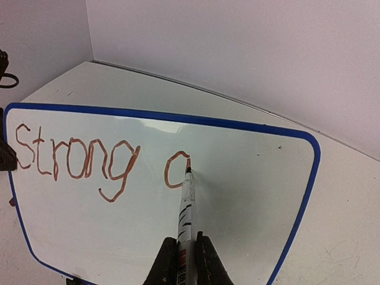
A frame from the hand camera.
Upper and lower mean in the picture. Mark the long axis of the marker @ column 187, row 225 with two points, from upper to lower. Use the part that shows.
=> column 188, row 167 and column 185, row 284
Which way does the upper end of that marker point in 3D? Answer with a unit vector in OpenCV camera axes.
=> [0.01, -0.34, 0.94]
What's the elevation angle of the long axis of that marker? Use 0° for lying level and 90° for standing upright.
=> 25 degrees.
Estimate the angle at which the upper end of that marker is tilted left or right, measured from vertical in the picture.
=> 2 degrees right.
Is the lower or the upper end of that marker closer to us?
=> The lower end.
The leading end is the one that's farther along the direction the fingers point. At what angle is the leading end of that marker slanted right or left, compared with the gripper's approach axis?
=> 2 degrees right.
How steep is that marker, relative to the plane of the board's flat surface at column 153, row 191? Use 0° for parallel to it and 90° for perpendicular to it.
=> 83 degrees.
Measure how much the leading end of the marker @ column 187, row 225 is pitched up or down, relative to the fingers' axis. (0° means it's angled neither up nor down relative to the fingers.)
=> 6 degrees down.
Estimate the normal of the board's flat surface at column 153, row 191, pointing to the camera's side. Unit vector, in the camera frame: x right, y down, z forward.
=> [-0.06, 0.23, -0.97]
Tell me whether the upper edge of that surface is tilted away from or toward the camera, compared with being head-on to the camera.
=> Toward the camera.
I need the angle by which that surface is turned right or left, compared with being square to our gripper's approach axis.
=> 5 degrees left.
